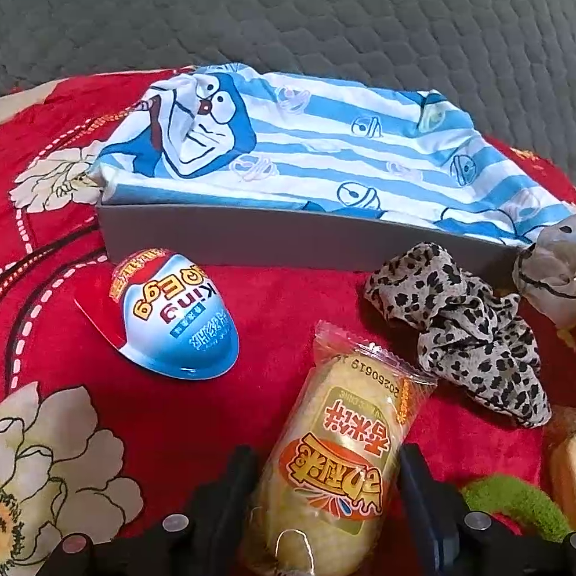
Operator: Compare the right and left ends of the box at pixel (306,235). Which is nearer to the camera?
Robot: left
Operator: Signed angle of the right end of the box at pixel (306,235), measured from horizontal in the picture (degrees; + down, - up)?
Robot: 3
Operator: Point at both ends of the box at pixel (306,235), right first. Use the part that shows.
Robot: (517,262) and (95,239)
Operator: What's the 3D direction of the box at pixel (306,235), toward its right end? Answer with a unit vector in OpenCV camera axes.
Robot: (0.99, 0.02, 0.15)
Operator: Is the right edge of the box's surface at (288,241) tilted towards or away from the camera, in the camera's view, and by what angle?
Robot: away by 6 degrees
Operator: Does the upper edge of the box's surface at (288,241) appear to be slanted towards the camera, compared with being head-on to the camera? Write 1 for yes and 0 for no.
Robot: 1
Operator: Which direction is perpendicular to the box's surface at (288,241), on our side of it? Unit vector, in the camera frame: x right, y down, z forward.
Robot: (0.10, 0.68, -0.73)
